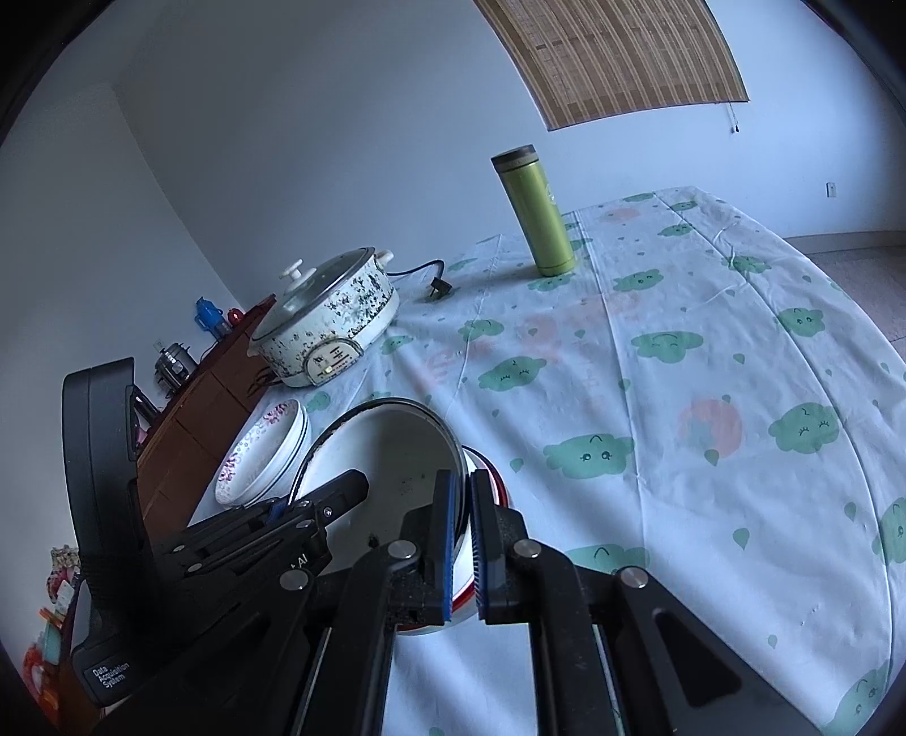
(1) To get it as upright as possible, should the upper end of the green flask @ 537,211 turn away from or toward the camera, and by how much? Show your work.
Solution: Ends: upper 512,150; lower 558,274
Axis, lower to upper (right, down, forward): x=-0.41, y=-0.74, z=-0.53
Up: x=-0.44, y=-0.73, z=-0.53
Result: turn it toward the camera by 1 degree
